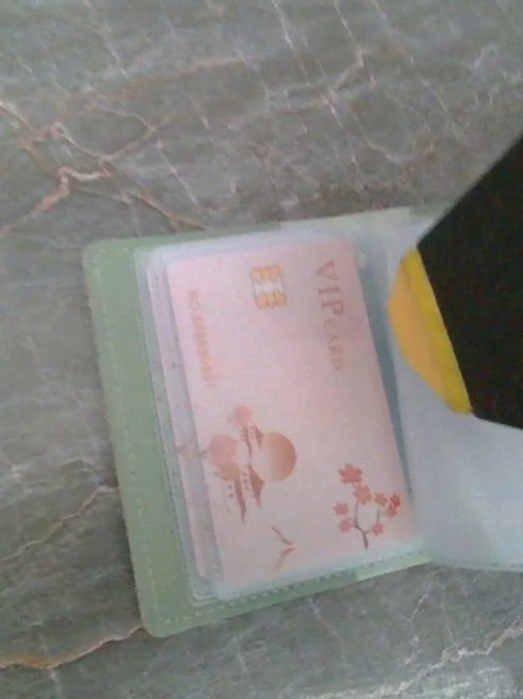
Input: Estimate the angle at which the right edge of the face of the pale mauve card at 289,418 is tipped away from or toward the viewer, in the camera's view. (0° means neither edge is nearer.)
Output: 17° away.
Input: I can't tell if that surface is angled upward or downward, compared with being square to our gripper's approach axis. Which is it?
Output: Up.
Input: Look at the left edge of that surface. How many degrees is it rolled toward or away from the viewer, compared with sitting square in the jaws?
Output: 13° toward.
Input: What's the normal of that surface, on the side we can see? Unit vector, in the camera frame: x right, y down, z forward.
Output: (0.24, -0.14, -0.96)
